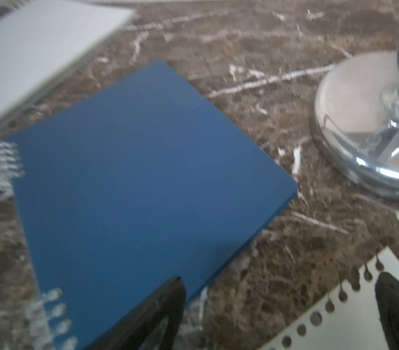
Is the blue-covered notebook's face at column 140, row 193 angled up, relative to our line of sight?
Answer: yep
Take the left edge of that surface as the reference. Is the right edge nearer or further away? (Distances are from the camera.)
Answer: nearer
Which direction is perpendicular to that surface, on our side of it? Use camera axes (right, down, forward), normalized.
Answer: (-0.34, -0.50, -0.80)
